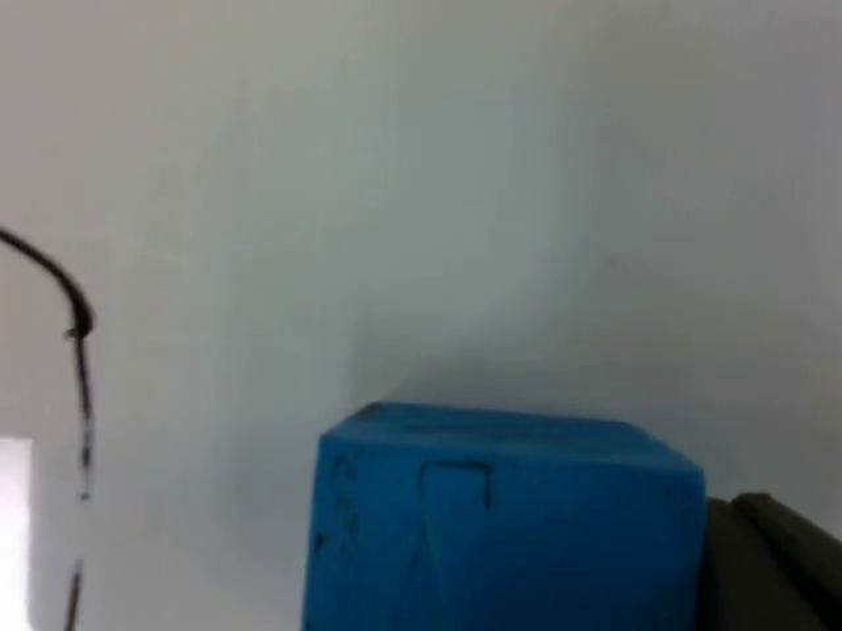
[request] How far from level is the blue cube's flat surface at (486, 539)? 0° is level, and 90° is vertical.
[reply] 4 degrees
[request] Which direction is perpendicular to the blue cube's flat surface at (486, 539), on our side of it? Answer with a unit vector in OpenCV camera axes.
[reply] [-0.09, -0.11, -0.99]
